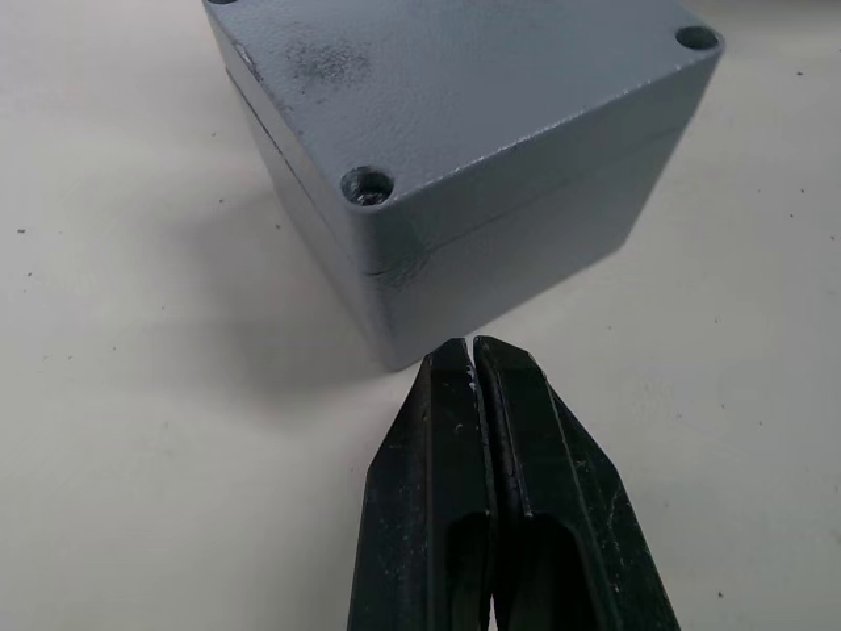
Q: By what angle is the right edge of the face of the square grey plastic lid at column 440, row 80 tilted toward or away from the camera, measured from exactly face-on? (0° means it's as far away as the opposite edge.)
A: 2 degrees toward the camera
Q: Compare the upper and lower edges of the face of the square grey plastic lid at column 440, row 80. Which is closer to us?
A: The lower edge
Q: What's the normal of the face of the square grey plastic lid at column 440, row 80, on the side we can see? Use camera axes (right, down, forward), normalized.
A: x=-0.05, y=-0.47, z=-0.88
